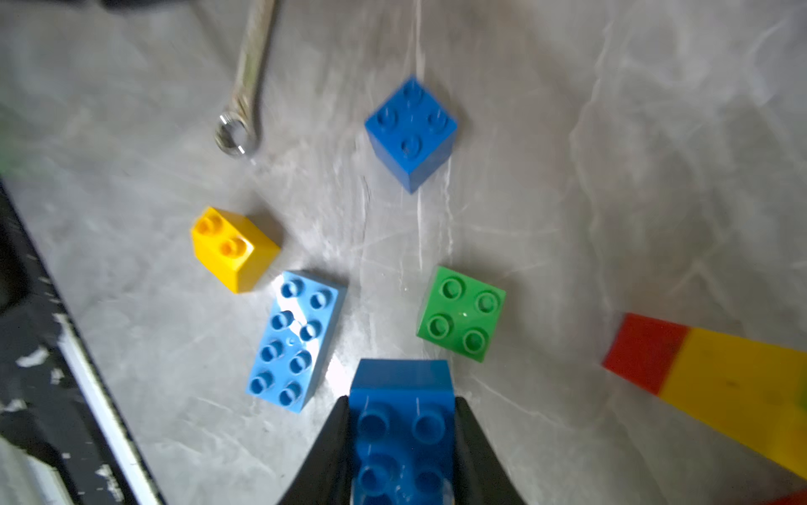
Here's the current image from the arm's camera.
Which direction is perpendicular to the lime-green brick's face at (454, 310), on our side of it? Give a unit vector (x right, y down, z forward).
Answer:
x=-0.02, y=-0.06, z=-1.00
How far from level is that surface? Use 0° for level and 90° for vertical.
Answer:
2 degrees
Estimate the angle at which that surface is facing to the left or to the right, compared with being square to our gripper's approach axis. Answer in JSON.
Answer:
{"direction": "left", "degrees": 1}
